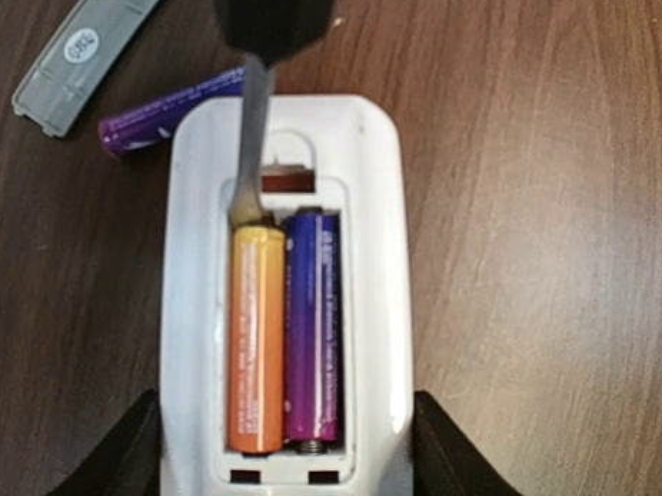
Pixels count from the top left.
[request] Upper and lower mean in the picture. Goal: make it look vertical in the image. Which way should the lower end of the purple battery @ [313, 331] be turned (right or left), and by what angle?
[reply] Turn it left by 1 degree
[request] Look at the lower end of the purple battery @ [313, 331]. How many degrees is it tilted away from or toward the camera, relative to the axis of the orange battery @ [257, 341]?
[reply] Away from the camera by 1 degree
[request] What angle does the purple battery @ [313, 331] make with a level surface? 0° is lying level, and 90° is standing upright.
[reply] 6 degrees
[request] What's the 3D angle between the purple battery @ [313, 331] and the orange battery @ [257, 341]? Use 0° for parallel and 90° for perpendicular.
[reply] 2 degrees
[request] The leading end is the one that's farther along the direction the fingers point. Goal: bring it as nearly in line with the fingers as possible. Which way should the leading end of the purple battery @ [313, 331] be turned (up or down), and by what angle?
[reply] Turn it down by 45 degrees
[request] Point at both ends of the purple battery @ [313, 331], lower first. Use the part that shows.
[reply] [314, 452] and [312, 210]
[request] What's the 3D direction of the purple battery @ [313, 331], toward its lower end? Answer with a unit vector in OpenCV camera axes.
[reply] x=0.03, y=0.98, z=-0.19
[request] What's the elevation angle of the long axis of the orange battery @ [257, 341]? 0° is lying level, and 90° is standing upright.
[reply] 8 degrees
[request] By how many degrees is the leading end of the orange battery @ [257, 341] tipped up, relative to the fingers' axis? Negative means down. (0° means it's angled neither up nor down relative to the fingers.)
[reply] 44
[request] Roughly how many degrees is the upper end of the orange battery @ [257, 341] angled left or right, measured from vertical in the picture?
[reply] Right by 2 degrees
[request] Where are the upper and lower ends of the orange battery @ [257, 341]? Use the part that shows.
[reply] [262, 228] and [253, 453]
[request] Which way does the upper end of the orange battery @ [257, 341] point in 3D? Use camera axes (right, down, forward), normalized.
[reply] x=0.00, y=-0.98, z=0.22
